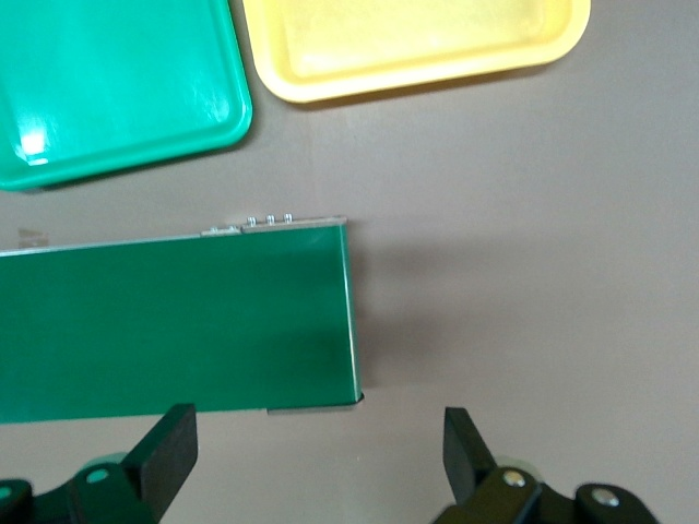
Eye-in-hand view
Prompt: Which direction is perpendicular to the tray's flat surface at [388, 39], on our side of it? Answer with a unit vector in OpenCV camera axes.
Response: x=-0.04, y=0.18, z=-0.98

